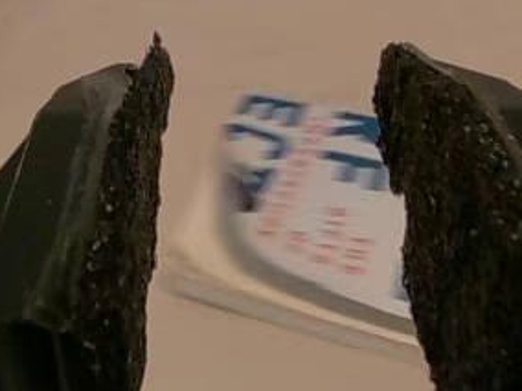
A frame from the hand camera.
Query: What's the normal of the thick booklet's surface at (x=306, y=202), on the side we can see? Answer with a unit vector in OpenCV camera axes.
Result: (-0.04, -0.66, -0.75)
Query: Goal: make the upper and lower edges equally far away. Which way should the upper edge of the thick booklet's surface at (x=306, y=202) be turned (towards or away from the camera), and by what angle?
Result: Turn it 41 deg towards the camera.
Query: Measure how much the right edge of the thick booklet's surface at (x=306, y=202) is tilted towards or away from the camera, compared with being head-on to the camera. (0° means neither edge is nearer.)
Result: 0 deg.
